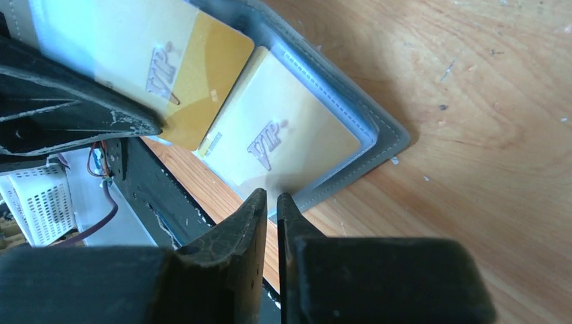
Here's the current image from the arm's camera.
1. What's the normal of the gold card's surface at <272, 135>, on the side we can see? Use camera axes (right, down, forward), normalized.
x=-0.44, y=0.48, z=-0.75
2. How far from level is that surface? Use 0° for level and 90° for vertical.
19 deg.
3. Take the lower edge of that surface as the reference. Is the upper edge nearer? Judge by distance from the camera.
Yes.
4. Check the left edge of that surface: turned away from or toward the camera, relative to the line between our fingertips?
Away.
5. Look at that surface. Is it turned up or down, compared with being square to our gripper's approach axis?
Up.
